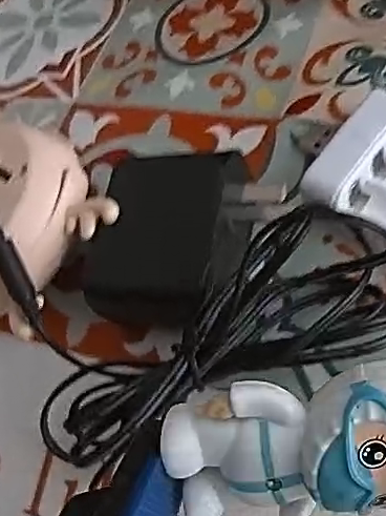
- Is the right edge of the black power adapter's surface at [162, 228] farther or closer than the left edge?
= Closer
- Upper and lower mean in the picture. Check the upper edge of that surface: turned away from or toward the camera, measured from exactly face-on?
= Away
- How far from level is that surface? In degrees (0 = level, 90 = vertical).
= 4 degrees
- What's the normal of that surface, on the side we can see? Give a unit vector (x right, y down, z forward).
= (-0.35, -0.42, -0.84)
